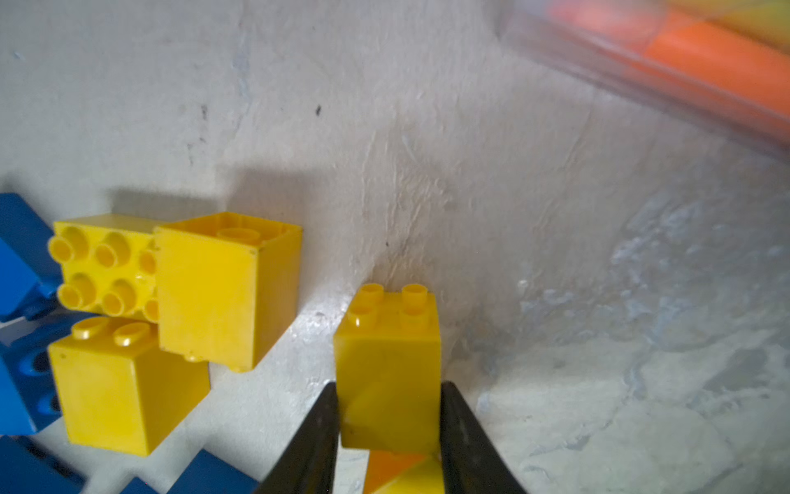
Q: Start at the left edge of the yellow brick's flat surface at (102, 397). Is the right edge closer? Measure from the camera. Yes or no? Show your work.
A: Normal (right, down, forward): (-0.07, 0.24, -0.97)
Result: yes
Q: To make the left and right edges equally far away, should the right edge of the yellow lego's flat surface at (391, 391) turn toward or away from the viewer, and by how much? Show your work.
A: Normal (right, down, forward): (-0.08, 0.19, -0.98)
Result: turn it 7 deg away from the viewer
